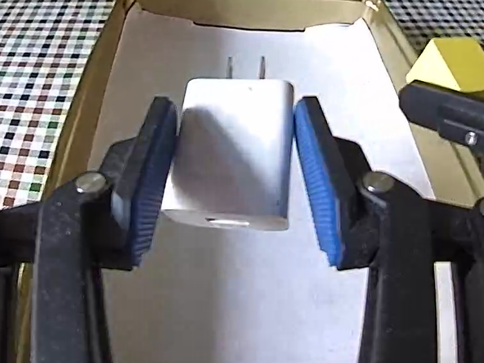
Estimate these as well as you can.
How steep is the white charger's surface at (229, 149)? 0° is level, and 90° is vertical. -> 19°.
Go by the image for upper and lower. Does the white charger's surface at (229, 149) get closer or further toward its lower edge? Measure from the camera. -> Closer.
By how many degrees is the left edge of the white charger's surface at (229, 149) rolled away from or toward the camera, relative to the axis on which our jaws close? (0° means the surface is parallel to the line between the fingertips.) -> Away from the camera by 7°.
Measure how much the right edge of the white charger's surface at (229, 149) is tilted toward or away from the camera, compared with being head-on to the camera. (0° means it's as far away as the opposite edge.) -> Toward the camera by 7°.
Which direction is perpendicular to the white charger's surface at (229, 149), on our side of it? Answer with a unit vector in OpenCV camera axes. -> [-0.09, -0.29, -0.95]
